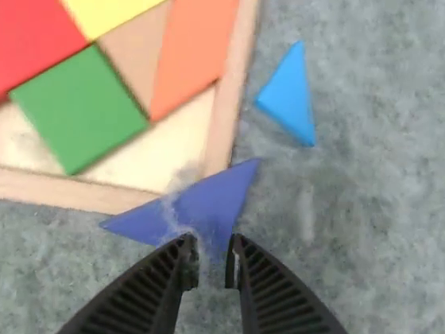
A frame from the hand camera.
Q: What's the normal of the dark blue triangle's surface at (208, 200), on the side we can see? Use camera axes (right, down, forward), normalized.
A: [0.30, -0.08, -0.95]
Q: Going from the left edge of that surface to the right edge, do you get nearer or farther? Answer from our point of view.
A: farther
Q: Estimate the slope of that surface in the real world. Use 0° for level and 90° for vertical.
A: 3 deg
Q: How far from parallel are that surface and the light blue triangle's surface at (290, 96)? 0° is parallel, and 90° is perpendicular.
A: 7 deg
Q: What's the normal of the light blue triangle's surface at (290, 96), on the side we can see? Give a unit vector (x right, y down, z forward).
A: [0.20, -0.04, -0.98]
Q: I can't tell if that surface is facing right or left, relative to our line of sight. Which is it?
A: right
